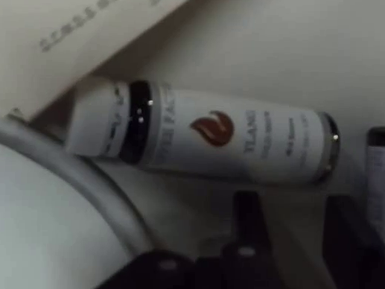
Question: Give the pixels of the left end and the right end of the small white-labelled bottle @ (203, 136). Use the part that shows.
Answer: (68, 116) and (338, 155)

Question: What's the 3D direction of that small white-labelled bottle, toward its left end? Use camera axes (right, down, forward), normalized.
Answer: [-0.92, -0.13, -0.37]

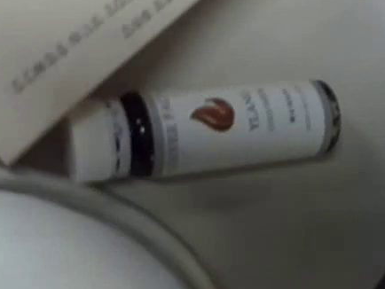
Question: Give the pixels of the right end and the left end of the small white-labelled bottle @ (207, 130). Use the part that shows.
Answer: (340, 116) and (63, 146)

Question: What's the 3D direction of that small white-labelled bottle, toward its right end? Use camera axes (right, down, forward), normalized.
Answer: [0.95, -0.13, 0.30]

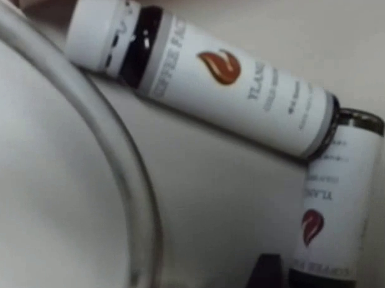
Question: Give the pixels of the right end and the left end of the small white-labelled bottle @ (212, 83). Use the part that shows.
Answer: (332, 137) and (71, 21)

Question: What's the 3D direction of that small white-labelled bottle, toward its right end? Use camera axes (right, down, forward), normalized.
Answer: [0.92, 0.33, 0.19]

